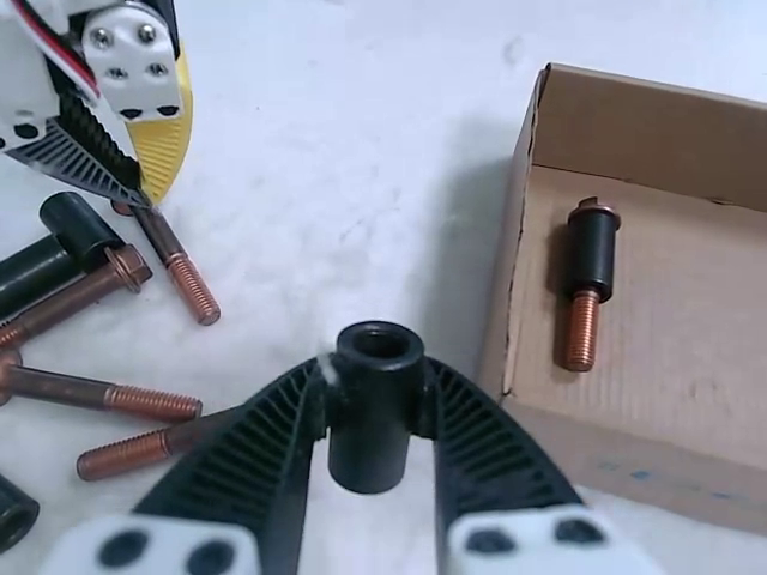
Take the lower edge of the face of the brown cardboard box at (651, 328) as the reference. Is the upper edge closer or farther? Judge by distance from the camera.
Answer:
farther
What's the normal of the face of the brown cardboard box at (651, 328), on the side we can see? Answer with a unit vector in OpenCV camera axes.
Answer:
[0.04, -0.52, -0.85]
